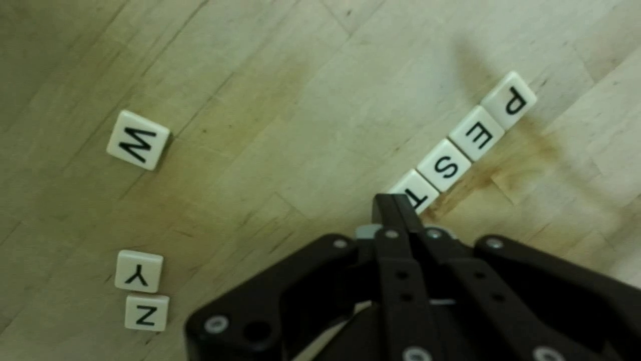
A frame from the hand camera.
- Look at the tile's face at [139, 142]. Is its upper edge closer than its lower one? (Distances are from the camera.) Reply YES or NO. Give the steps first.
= Normal (right, down, forward): (0.12, 0.36, -0.93)
Result: YES
